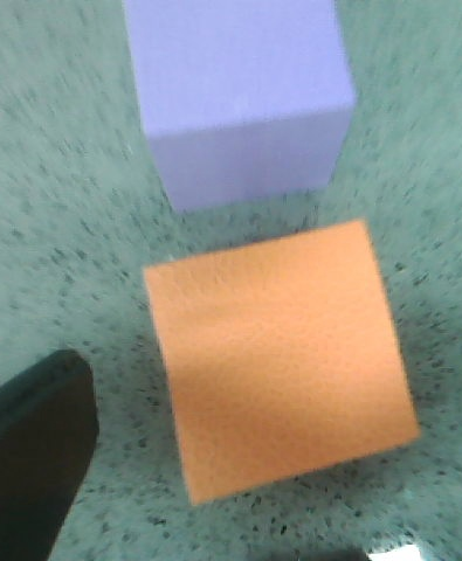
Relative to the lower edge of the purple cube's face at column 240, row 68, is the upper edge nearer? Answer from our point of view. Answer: nope
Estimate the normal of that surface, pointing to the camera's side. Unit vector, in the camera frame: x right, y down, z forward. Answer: (-0.04, -0.18, -0.98)
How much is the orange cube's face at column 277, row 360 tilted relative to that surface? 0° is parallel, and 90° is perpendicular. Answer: 3 degrees
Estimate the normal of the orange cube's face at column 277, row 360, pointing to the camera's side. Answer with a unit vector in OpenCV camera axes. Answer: (-0.05, -0.23, -0.97)
